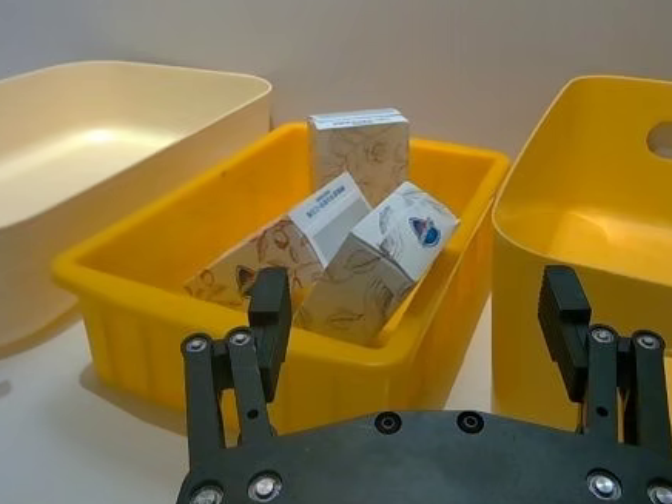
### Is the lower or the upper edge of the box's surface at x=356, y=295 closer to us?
The upper edge.

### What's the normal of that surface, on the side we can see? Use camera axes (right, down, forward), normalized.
(-0.46, 0.46, -0.76)

